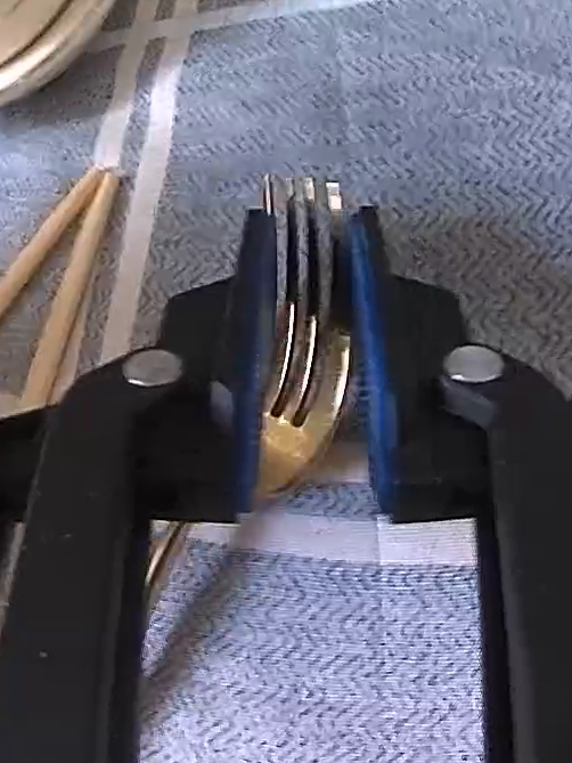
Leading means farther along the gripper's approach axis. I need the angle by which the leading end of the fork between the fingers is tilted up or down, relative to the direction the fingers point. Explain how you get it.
Ends: upper (313,176); lower (300,496)
Axis, lower to upper (right, down, forward): [0.03, -0.96, -0.29]
Fingers: [0.02, -0.65, 0.76]
Result: up by 66°
